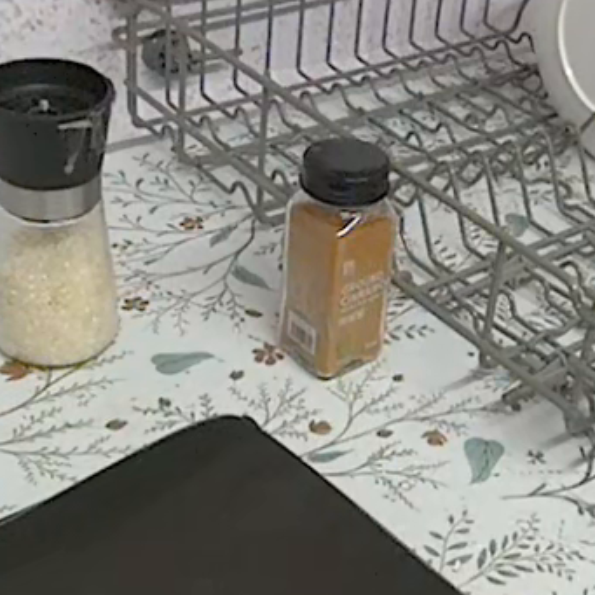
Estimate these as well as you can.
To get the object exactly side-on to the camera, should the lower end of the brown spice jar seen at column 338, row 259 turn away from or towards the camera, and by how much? Turn it 26° towards the camera
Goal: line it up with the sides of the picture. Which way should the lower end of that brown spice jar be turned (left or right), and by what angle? Turn it 3° right
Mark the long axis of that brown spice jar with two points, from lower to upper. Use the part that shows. column 332, row 378 and column 343, row 138
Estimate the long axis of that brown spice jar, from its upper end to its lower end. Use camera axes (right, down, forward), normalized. x=-0.03, y=0.88, z=0.47
